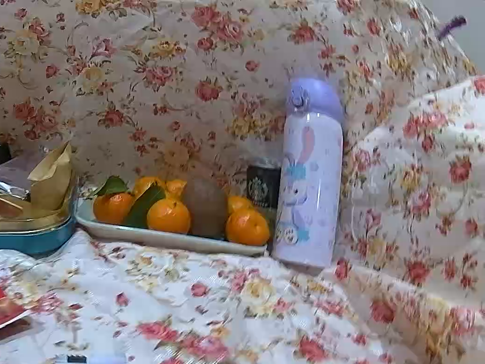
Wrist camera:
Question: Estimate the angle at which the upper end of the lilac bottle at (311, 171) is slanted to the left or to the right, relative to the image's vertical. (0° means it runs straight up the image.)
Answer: 4° right

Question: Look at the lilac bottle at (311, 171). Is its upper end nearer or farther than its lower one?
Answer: farther

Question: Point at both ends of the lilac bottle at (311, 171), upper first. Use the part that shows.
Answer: (313, 78) and (301, 265)

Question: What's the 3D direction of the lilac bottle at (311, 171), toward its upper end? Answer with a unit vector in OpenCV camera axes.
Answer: (0.11, -0.98, 0.15)

